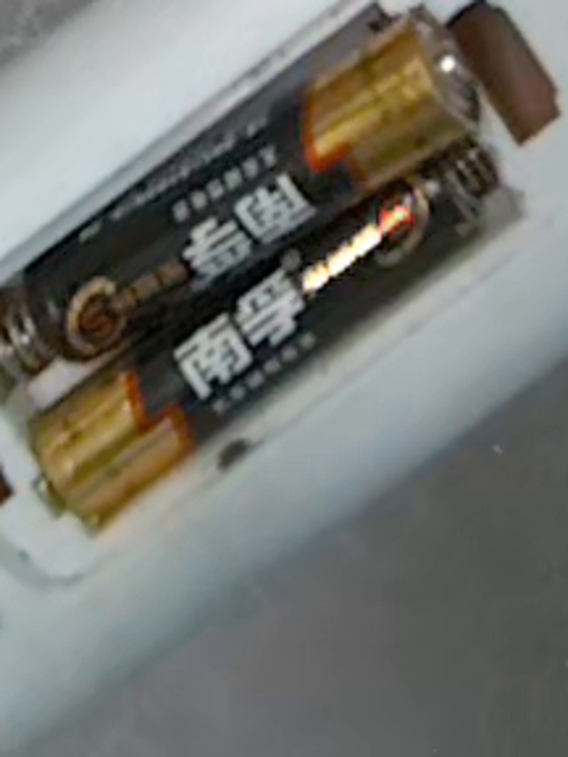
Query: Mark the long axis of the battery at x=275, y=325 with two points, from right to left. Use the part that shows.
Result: x=492, y=169 and x=46, y=489
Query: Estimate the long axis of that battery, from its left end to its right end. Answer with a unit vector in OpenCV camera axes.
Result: [0.82, -0.53, -0.22]
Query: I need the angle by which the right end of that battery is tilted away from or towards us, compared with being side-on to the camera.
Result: Towards by 13 degrees
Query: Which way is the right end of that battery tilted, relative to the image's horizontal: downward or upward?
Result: Up
